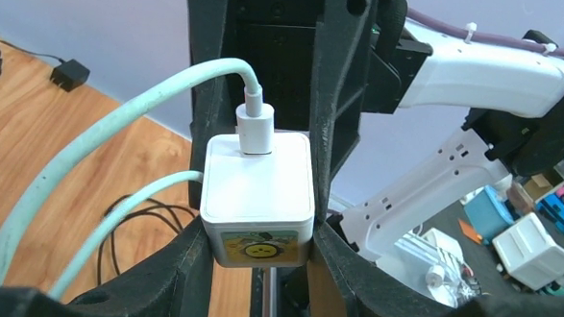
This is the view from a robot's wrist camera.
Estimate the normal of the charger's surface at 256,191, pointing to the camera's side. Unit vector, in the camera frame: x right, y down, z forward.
(0.00, -0.59, -0.80)
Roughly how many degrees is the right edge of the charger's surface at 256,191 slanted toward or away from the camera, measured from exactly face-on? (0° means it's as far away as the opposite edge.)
3° toward the camera
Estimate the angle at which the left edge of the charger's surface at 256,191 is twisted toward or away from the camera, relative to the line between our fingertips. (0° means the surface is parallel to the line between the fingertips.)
2° away from the camera
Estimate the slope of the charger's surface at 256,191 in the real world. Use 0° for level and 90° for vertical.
39°
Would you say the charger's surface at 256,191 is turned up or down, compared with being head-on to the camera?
up
